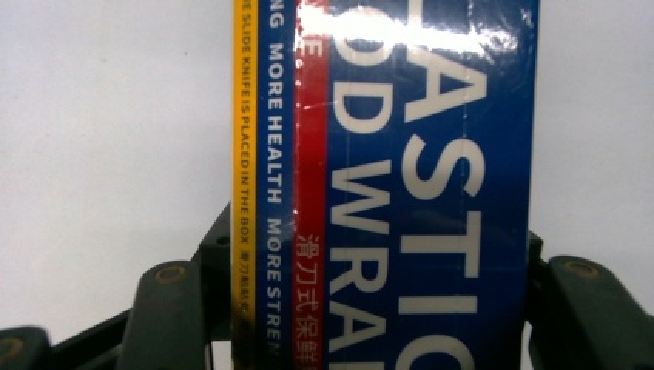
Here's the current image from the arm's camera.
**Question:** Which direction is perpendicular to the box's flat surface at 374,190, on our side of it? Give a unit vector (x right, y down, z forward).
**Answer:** x=0.01, y=0.06, z=-1.00

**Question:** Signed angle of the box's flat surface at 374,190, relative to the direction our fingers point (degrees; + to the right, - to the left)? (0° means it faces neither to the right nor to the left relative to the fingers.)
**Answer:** 0

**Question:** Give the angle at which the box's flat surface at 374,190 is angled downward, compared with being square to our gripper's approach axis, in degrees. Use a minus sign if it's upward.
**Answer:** -14

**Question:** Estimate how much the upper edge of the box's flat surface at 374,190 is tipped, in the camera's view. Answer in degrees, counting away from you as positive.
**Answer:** -5

